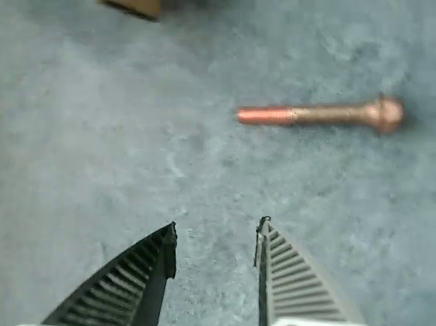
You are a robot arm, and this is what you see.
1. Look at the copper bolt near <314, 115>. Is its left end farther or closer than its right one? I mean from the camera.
Farther.
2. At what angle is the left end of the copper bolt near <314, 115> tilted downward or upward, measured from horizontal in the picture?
Downward by 1°.
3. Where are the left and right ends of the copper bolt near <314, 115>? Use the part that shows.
<238, 116> and <403, 114>
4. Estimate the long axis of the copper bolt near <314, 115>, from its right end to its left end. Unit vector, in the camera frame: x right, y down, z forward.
(-0.91, -0.05, 0.42)
